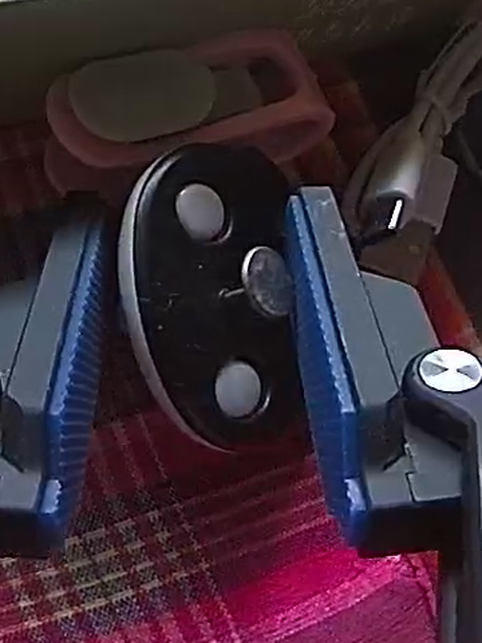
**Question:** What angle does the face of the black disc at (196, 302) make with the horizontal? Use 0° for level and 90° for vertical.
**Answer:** 16°

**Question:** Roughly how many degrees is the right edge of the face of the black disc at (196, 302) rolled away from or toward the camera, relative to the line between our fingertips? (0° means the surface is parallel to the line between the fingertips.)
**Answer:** Away from the camera by 31°

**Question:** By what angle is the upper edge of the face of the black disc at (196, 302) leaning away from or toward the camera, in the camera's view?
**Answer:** Away from the camera by 14°

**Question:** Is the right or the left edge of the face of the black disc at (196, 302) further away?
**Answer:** The right edge

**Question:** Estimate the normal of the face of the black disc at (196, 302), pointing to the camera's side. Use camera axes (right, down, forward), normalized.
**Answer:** [0.57, -0.19, -0.80]

